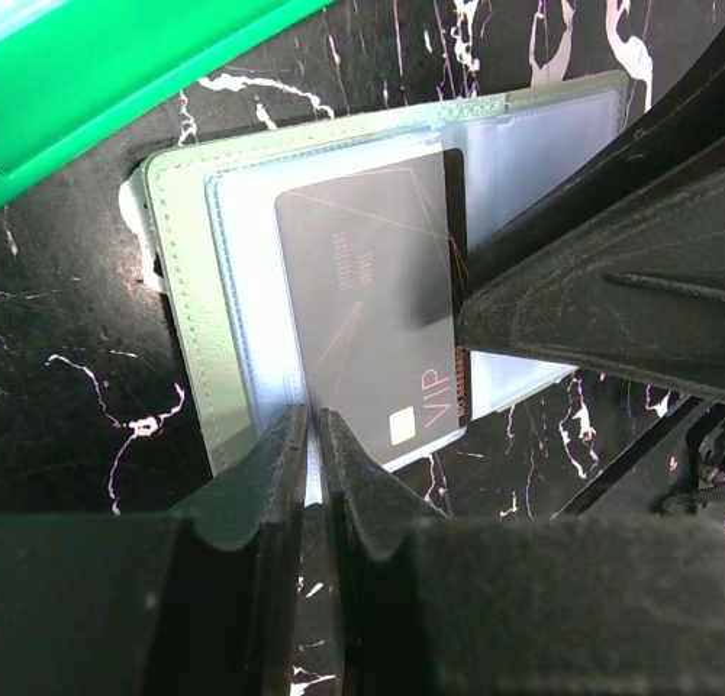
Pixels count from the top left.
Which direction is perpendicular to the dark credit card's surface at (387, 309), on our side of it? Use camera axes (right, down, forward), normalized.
x=0.55, y=0.27, z=-0.79

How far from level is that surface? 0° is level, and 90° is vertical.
3 degrees

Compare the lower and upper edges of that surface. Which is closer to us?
the upper edge

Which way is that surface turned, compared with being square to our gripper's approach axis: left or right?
right

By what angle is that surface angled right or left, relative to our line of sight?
37 degrees right

